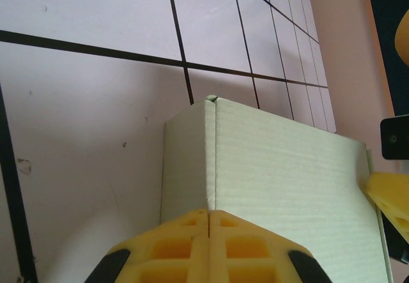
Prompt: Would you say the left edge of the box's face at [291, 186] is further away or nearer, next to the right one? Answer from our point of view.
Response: Nearer.

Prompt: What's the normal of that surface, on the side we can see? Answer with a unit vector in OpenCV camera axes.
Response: [0.60, -0.15, -0.79]

